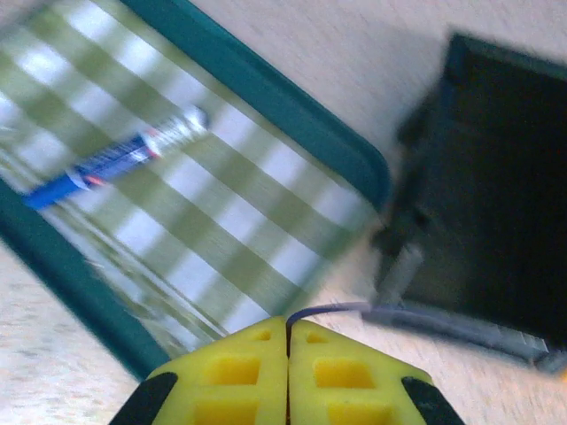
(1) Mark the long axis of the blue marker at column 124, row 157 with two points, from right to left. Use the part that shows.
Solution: column 207, row 117 and column 26, row 204
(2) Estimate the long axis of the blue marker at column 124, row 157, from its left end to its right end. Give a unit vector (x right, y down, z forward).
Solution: [0.87, -0.47, 0.16]
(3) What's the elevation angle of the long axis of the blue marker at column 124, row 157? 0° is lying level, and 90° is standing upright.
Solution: 3 deg
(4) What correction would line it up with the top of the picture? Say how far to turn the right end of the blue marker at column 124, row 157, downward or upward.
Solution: turn it 26 deg down
